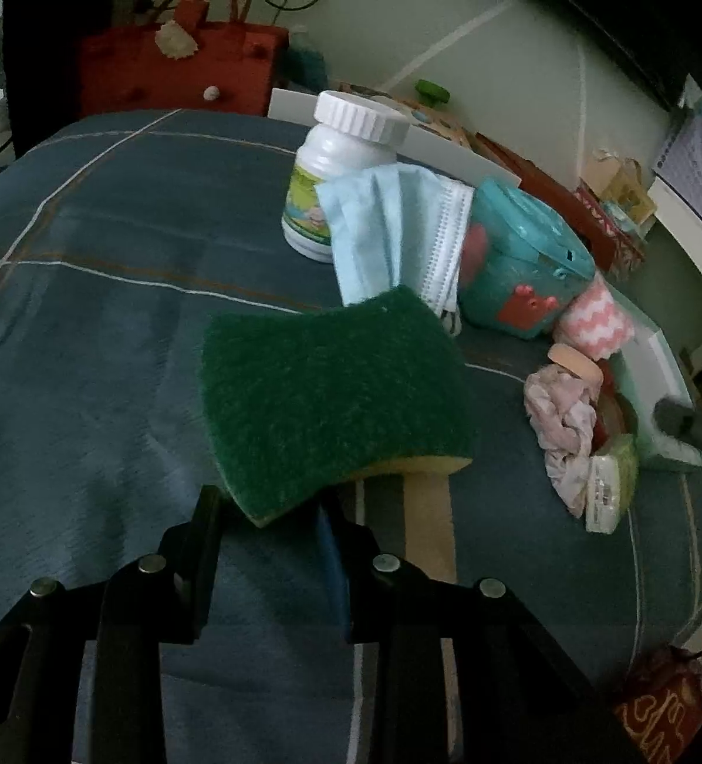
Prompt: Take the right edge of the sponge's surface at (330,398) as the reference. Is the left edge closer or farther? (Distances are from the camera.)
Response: Closer.

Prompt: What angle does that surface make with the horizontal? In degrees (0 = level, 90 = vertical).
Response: 8 degrees.

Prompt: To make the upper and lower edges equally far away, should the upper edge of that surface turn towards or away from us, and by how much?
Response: Turn it towards us by 26 degrees.

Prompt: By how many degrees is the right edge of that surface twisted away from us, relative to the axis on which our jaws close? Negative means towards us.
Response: 2

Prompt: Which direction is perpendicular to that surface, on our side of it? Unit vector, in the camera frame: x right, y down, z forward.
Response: [0.26, -0.47, -0.85]

